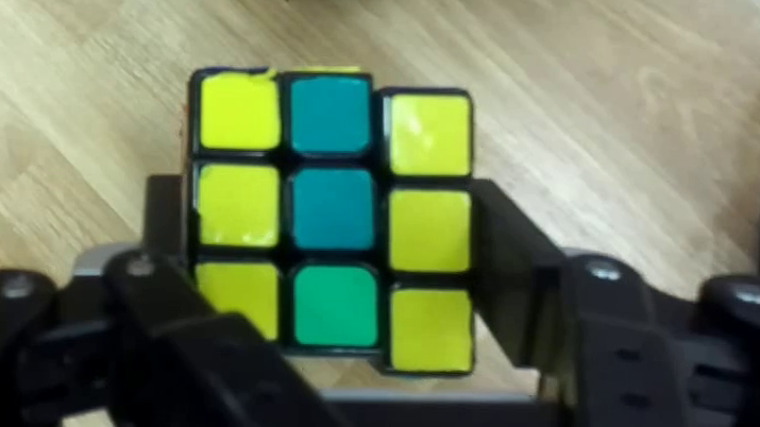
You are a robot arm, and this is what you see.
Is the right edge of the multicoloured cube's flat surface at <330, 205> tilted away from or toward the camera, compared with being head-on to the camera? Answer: Away.
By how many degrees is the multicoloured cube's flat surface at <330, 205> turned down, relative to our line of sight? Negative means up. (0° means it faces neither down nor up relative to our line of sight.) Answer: -5
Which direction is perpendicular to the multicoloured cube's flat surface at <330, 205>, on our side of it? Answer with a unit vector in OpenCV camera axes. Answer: x=0.26, y=-0.07, z=-0.96
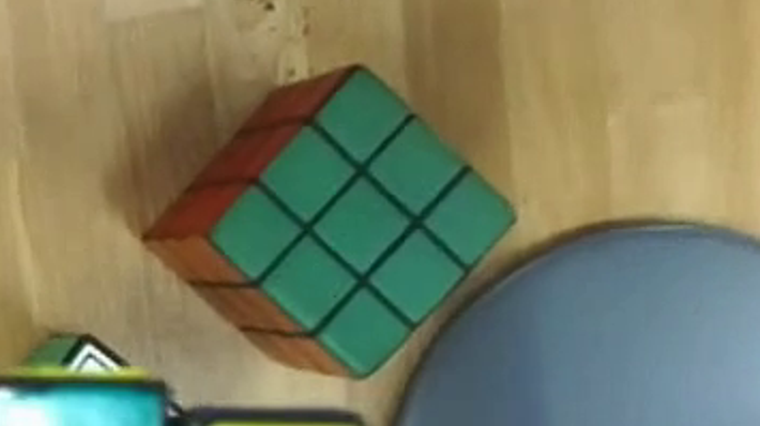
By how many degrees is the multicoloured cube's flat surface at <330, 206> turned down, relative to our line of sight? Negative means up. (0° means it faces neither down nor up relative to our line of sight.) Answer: -1
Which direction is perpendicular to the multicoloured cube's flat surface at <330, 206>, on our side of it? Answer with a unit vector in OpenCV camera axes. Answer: x=0.41, y=-0.01, z=-0.91
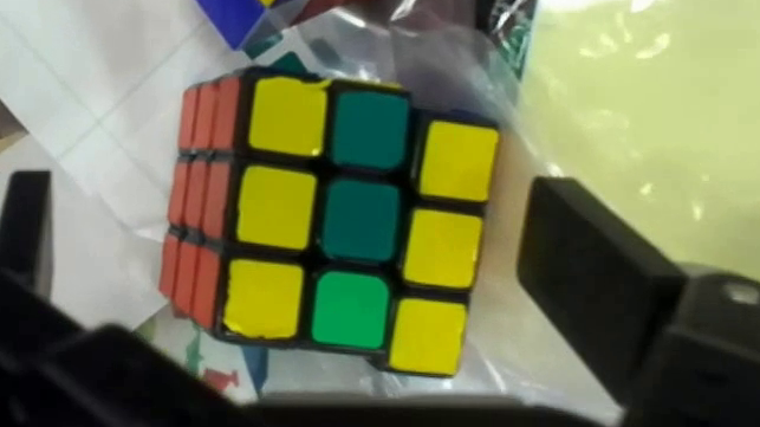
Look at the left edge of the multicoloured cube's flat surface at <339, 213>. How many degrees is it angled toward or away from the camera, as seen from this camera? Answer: 19 degrees toward.
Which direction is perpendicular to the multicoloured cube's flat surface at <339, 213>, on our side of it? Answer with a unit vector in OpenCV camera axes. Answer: x=0.36, y=0.13, z=-0.92
